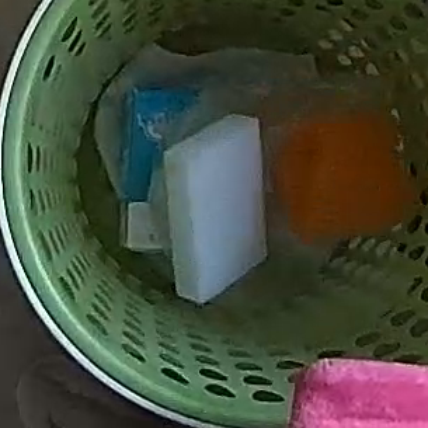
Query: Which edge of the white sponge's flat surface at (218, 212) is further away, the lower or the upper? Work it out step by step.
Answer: Normal (right, down, forward): (0.63, 0.30, -0.72)
Result: lower
